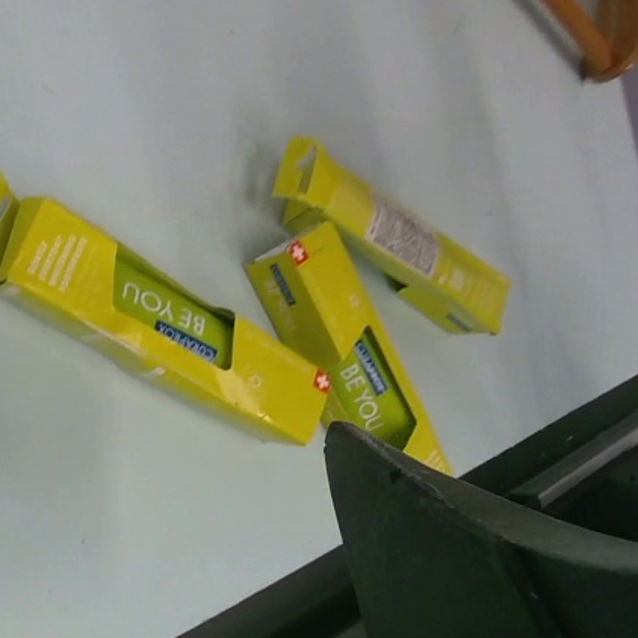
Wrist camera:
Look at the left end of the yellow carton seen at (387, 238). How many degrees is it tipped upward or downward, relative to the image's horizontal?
Upward by 36°
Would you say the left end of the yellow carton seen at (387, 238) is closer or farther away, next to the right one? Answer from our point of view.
Closer
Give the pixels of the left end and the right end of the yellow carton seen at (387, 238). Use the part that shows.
(277, 158) and (504, 325)
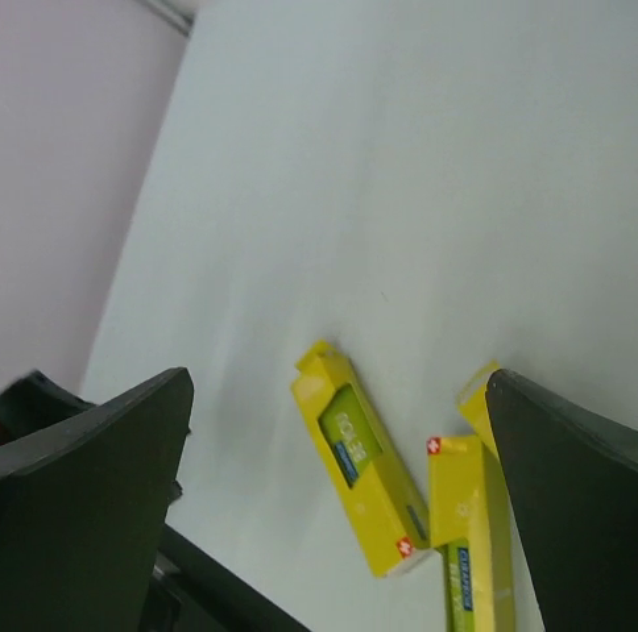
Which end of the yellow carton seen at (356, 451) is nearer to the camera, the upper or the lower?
The lower end
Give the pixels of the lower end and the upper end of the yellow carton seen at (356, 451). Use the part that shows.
(411, 566) and (306, 347)
